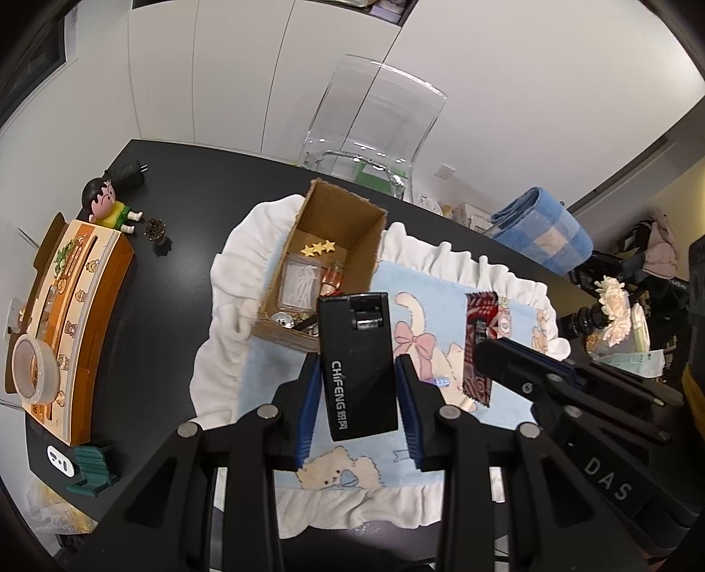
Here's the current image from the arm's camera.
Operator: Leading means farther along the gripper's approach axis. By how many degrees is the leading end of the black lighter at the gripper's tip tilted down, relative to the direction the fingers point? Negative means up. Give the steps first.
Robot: Ends: upper column 352, row 293; lower column 364, row 439
Axis, lower to upper (right, down, forward): x=-0.08, y=-0.99, z=0.10
Fingers: x=0.01, y=-0.25, z=0.97
Result: -70
